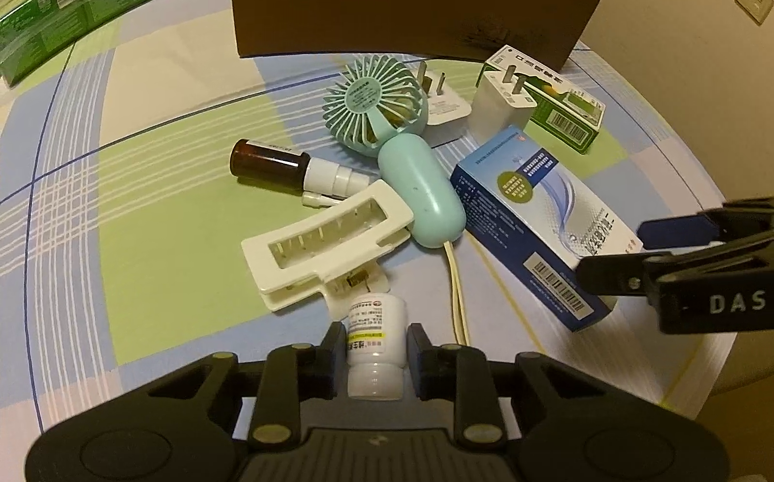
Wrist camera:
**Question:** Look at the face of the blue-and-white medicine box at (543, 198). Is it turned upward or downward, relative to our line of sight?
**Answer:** up

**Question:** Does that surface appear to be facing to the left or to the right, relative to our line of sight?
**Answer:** right

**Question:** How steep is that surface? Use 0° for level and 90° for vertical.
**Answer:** 1°

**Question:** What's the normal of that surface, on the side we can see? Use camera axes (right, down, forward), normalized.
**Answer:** [0.14, -0.48, -0.87]

